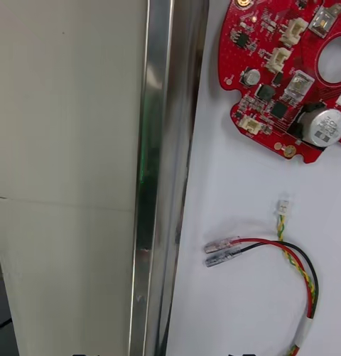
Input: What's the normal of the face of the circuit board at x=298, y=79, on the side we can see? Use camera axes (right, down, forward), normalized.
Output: [-0.01, 0.30, -0.96]
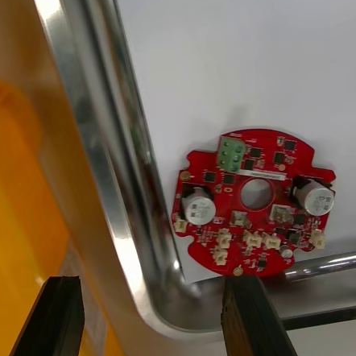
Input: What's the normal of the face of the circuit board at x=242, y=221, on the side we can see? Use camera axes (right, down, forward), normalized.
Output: [0.11, 0.32, -0.94]
